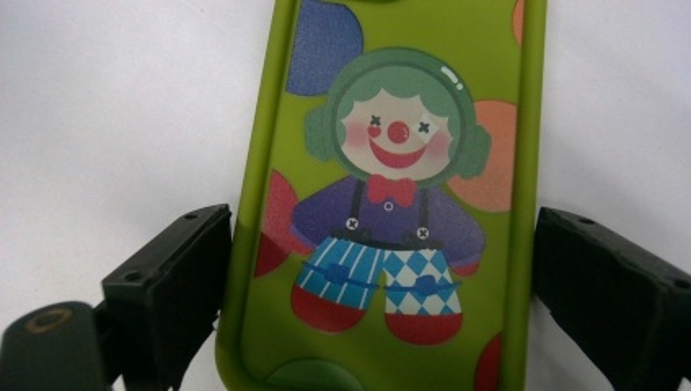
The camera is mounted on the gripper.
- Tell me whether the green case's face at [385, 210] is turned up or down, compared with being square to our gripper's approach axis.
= Up
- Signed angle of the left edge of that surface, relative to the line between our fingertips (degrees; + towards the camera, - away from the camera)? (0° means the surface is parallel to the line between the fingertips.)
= -1
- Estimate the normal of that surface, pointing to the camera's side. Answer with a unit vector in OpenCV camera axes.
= x=-0.02, y=-0.15, z=-0.99
